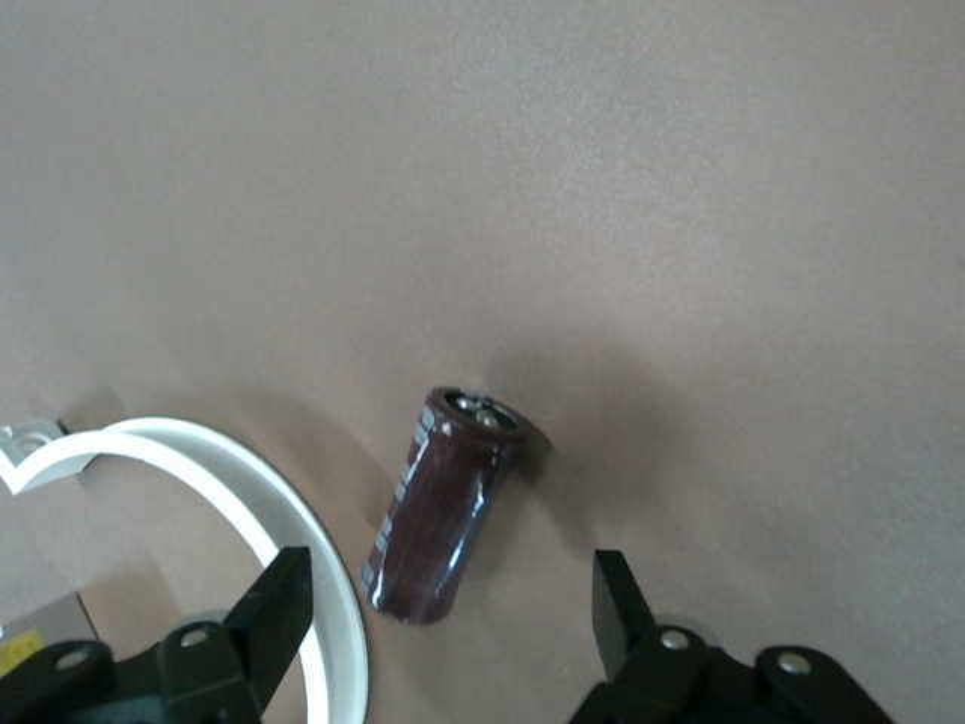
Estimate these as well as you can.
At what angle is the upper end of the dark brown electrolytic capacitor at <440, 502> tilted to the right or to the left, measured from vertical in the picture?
21° to the right.
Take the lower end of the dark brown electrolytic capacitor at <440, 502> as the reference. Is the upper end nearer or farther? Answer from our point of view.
Nearer.
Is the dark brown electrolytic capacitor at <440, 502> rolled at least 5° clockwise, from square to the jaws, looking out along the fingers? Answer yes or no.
Yes.
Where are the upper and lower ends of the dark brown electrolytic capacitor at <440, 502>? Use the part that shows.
<482, 395> and <395, 618>
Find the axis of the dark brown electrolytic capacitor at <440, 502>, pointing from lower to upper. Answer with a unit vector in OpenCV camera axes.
x=0.35, y=-0.92, z=-0.18
